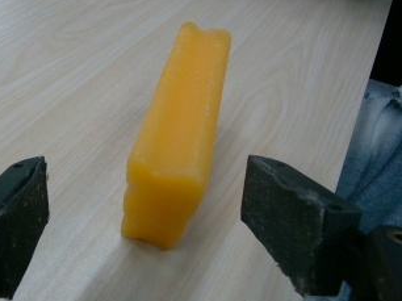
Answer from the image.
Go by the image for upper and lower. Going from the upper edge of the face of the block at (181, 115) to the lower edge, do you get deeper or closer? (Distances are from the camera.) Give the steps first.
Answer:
Normal (right, down, forward): (0.23, -0.63, -0.74)
Result: closer
